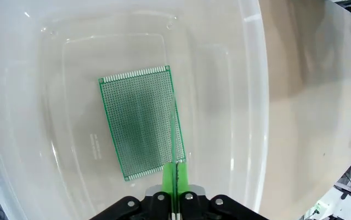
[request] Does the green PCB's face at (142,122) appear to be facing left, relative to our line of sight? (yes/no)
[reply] No.
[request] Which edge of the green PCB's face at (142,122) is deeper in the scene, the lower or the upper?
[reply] The lower edge.
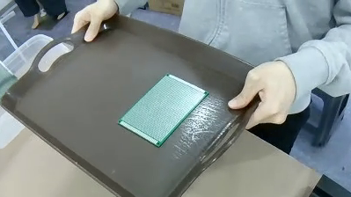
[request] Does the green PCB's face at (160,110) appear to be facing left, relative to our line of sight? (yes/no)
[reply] Yes.
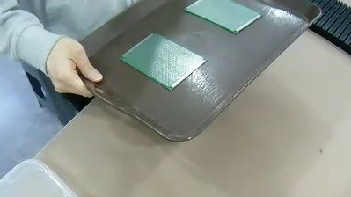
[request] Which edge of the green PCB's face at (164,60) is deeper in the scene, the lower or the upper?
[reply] The upper edge.
